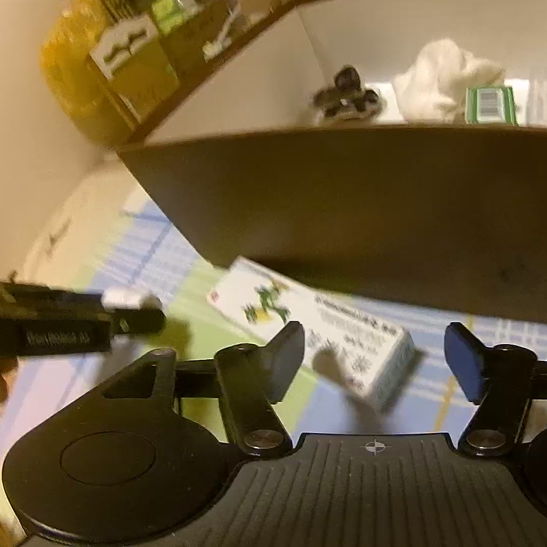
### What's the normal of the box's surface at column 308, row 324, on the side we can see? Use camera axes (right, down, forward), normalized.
(-0.50, -0.49, -0.71)

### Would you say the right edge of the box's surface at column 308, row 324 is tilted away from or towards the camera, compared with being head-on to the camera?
towards the camera

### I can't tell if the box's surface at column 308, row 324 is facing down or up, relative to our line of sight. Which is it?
up

